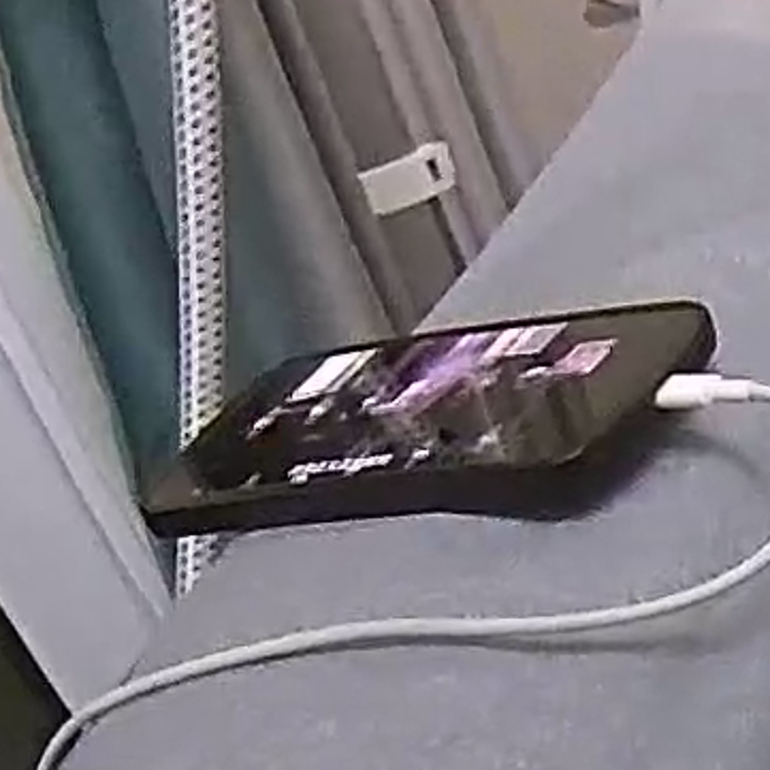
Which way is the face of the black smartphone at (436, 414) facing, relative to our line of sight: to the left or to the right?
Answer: left
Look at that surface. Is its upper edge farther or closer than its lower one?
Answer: farther
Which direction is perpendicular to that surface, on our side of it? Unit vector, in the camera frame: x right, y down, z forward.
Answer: [-0.40, -0.84, -0.37]
